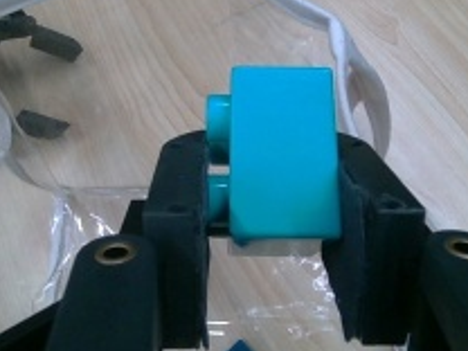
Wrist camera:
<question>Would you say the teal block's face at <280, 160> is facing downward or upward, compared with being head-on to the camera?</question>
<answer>Up.</answer>
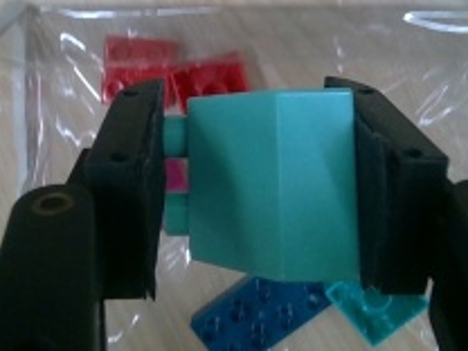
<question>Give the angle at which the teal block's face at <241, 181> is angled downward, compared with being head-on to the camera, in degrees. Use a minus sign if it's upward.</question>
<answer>8</answer>
